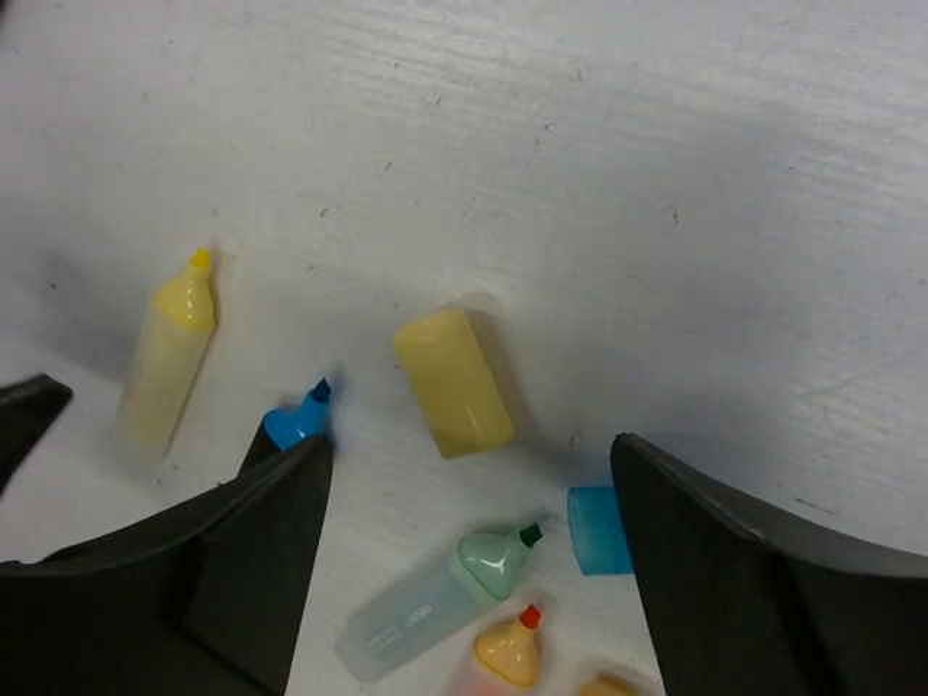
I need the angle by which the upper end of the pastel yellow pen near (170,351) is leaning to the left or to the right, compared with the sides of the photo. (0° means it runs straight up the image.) Right by 17°
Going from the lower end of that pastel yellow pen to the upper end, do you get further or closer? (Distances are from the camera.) Closer
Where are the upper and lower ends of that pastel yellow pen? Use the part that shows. (202,248) and (137,458)
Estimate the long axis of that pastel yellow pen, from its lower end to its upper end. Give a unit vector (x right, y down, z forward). (0.46, -0.78, -0.43)
